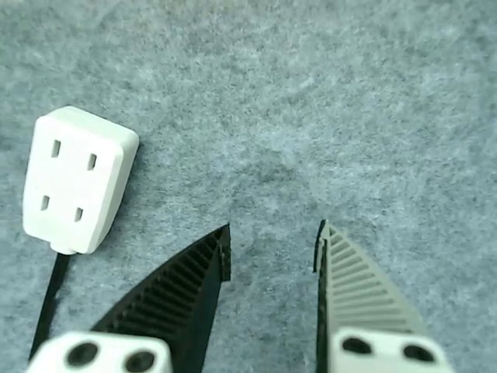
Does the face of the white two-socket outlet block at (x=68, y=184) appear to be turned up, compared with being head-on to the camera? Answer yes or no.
No
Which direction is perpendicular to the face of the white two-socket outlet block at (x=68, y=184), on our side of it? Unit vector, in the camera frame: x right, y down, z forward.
[0.00, 0.35, -0.94]
